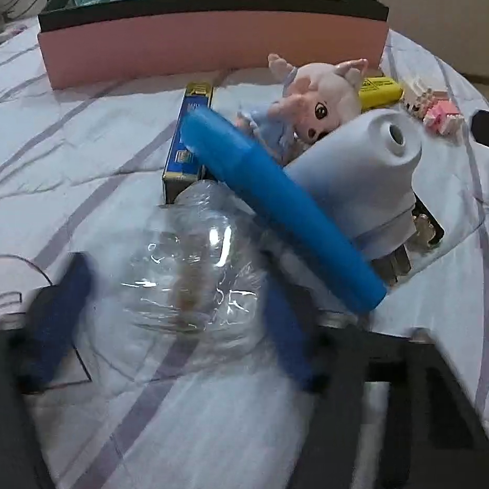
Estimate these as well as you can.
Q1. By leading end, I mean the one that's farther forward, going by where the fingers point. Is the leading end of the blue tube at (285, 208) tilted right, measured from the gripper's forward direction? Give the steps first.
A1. Ends: upper (187, 114); lower (376, 306)
Axis, lower to upper (right, down, forward): x=-0.68, y=-0.73, z=0.07
Fingers: x=-0.23, y=-0.47, z=0.86
Result: no

